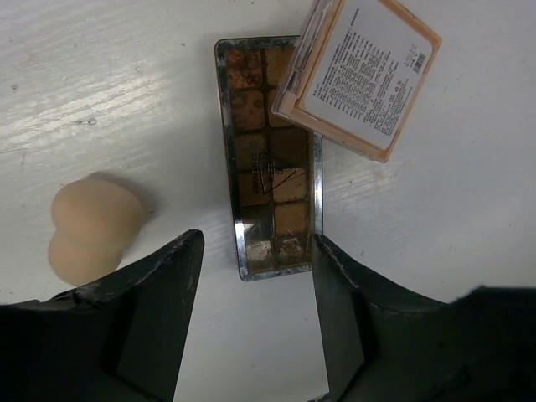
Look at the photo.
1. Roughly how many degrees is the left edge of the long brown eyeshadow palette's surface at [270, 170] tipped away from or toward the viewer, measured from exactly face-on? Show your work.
Normal (right, down, forward): x=0.19, y=0.33, z=-0.92
Result: Toward the viewer by 12°
